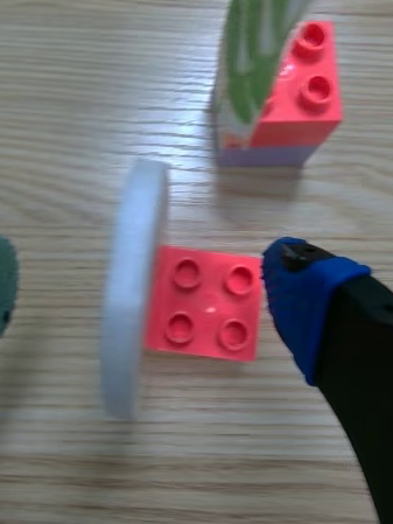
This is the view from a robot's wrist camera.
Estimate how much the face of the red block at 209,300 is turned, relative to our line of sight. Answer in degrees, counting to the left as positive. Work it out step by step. Normal (right, down, forward): (0.10, -0.10, -0.99)
Result: -7
